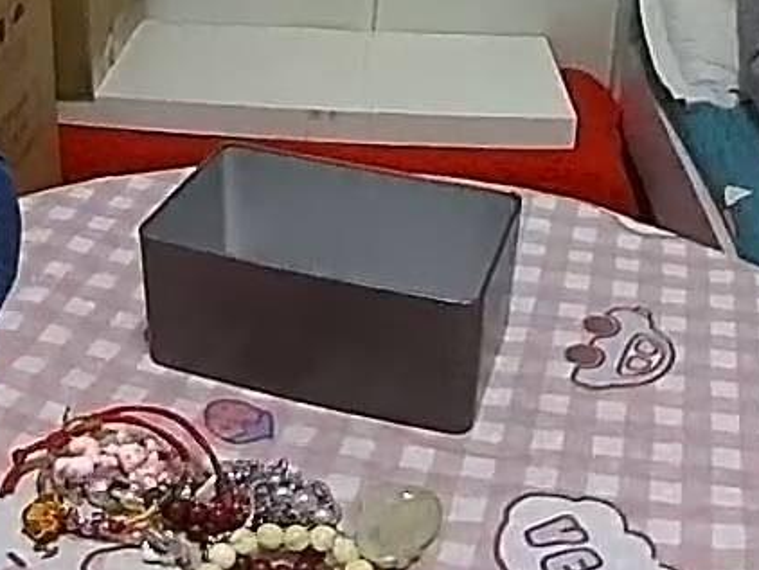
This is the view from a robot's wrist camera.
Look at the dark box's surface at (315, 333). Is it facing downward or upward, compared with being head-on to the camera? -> down
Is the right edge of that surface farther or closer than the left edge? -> closer
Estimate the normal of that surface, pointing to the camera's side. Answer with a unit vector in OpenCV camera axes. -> x=-0.28, y=0.53, z=-0.80
